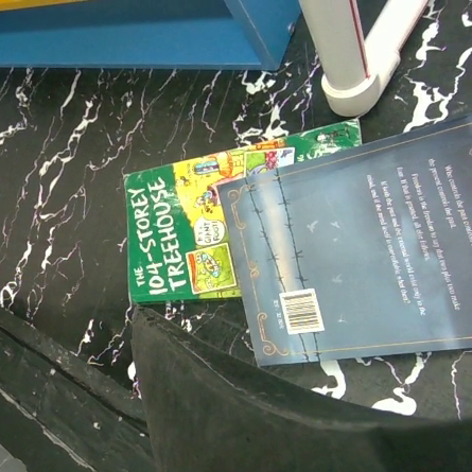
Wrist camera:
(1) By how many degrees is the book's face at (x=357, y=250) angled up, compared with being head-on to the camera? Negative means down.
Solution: 6
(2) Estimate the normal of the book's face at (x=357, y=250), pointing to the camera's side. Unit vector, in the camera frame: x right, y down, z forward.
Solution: (-0.17, -0.14, -0.98)
